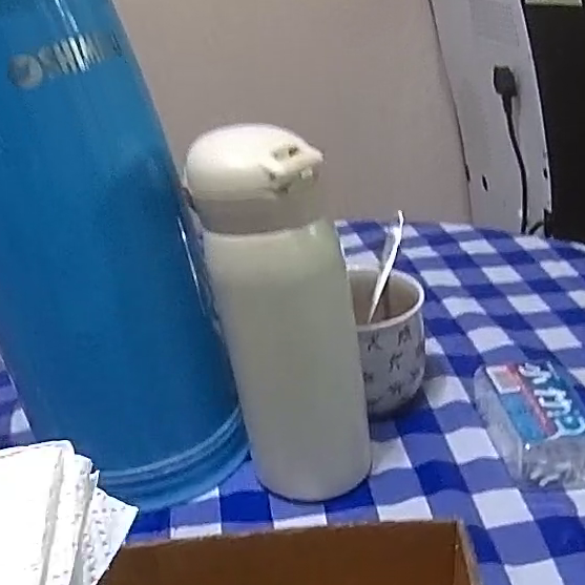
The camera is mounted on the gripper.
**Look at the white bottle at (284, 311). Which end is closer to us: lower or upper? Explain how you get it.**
Ends: upper (232, 124); lower (319, 502)
Axis, lower to upper (right, down, forward): x=-0.17, y=-0.90, z=-0.40
Result: Upper.

